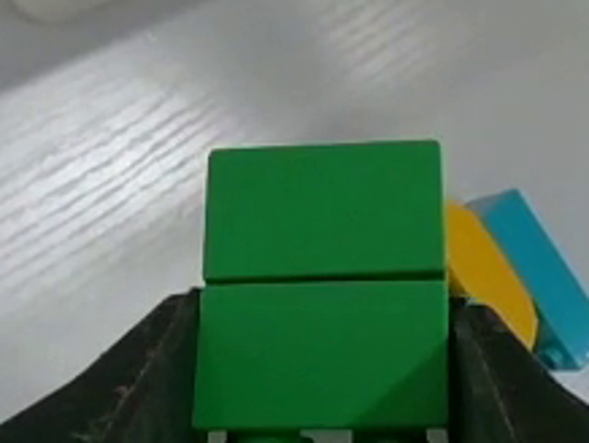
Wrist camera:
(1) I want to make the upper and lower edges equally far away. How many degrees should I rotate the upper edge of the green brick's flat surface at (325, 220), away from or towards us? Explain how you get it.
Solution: Normal (right, down, forward): [-0.17, -0.41, -0.90]
Result: Turn it towards us by 24 deg.
